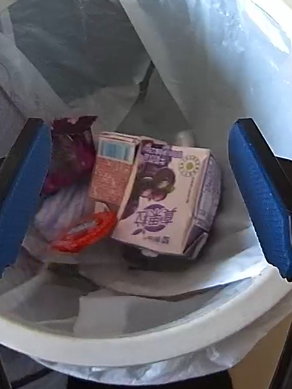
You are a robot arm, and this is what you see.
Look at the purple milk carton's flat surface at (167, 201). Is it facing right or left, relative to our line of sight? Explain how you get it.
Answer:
Normal (right, down, forward): x=-0.35, y=-0.23, z=-0.91
Result: Left
